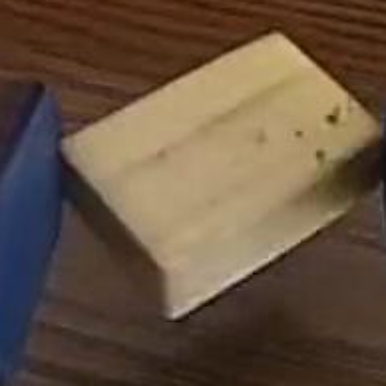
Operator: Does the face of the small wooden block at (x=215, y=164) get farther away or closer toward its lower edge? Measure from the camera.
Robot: Closer
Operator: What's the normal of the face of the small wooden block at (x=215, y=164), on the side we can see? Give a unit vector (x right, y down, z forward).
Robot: [0.06, -0.60, -0.80]
